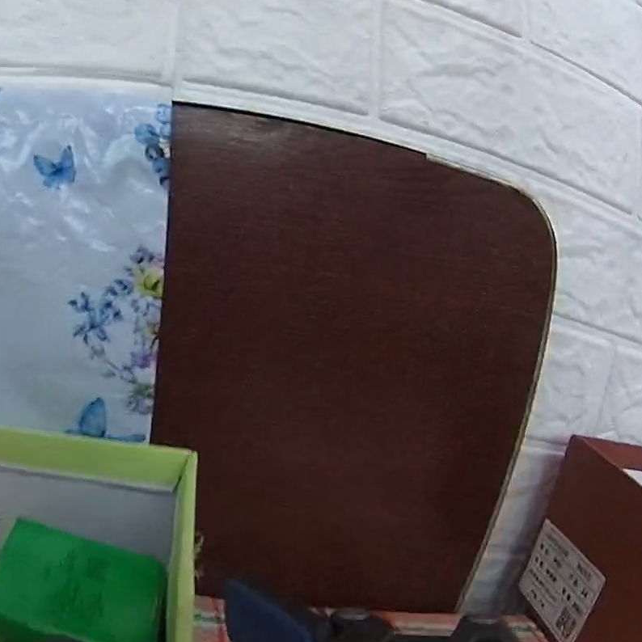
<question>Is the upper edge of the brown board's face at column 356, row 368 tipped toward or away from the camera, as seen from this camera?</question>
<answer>Toward.</answer>
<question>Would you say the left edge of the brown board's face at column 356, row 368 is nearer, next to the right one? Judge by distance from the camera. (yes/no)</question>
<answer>Yes.</answer>
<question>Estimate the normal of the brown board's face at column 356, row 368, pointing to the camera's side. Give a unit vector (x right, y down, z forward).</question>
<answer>x=0.28, y=0.17, z=-0.95</answer>
